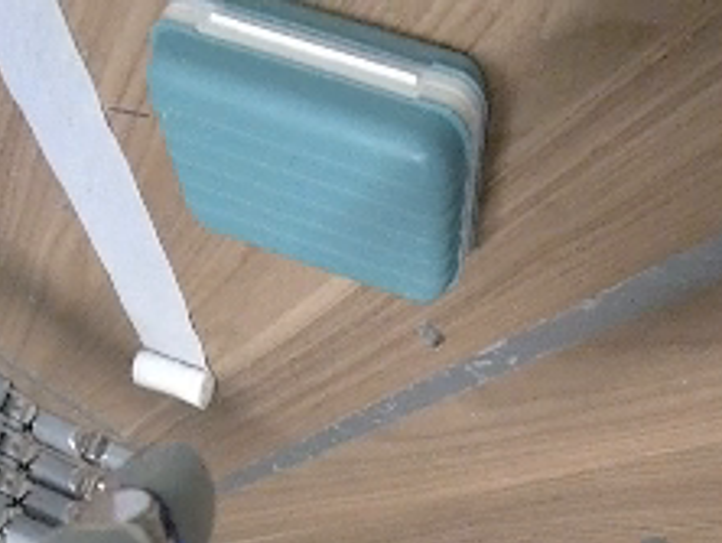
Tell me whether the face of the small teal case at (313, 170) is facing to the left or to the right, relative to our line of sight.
to the left
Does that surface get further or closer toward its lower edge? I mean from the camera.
further
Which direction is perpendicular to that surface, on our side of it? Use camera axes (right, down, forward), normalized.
x=-0.34, y=0.72, z=-0.60
